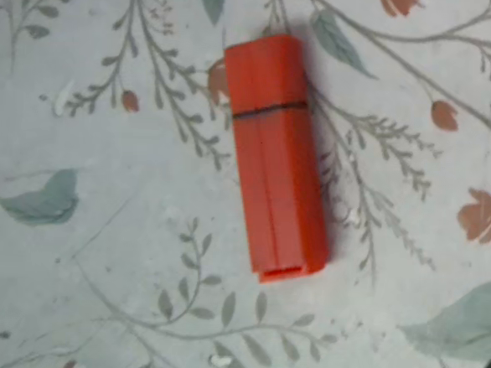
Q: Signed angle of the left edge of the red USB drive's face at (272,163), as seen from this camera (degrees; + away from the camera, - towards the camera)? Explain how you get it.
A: Normal (right, down, forward): [-0.68, 0.12, -0.72]
Result: 41
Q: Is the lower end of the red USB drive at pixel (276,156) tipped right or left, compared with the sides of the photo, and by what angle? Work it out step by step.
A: Ends: lower (290,280); upper (262,35)
Result: 6 degrees right
